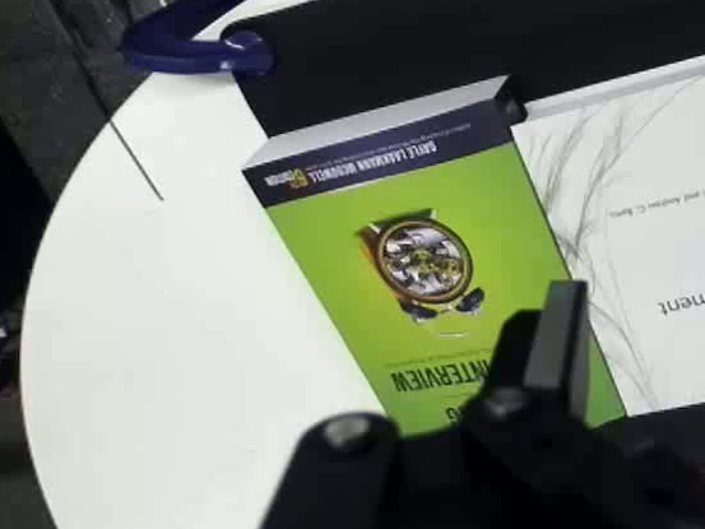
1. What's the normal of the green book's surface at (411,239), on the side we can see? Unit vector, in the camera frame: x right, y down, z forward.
(-0.36, 0.51, -0.78)
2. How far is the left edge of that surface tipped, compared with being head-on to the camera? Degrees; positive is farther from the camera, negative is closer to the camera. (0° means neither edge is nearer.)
21
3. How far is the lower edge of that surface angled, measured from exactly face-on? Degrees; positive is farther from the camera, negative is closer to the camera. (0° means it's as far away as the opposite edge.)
31
